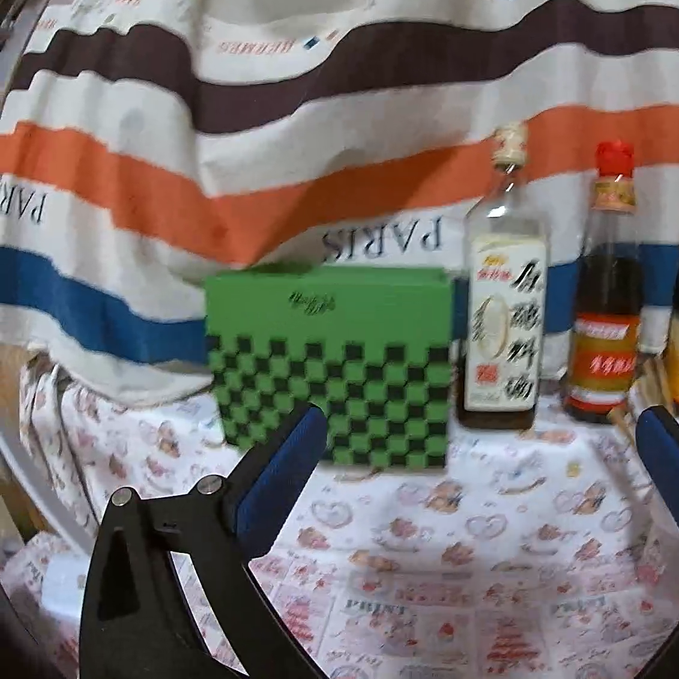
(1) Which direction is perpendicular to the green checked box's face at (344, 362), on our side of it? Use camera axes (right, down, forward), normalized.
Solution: x=-0.23, y=0.26, z=-0.94
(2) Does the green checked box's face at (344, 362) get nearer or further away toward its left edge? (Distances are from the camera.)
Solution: further away
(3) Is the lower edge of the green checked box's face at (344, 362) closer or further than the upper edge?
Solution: further
